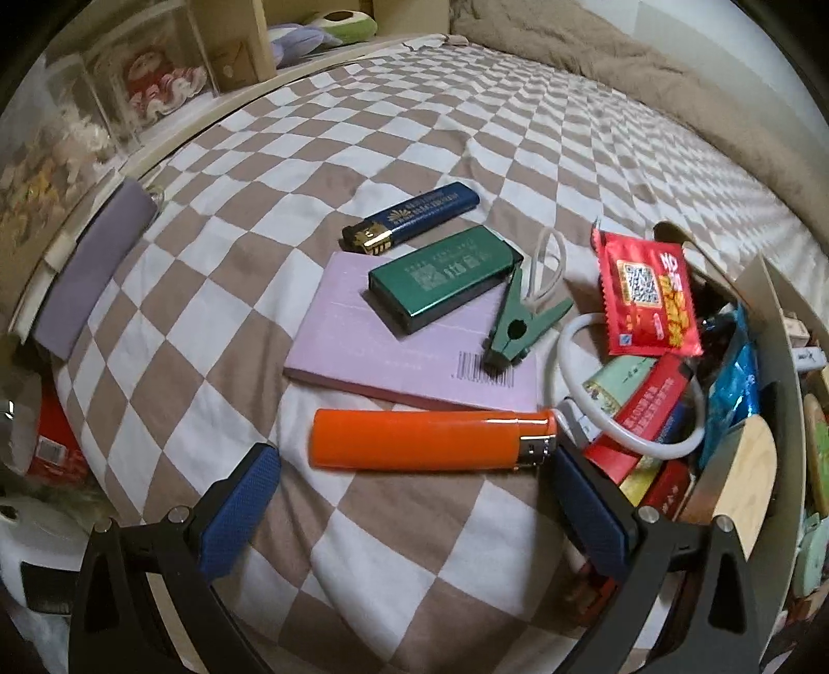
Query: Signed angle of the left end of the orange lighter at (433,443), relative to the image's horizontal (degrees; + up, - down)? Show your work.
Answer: Ends: left (308,440); right (558,437)
Result: -1
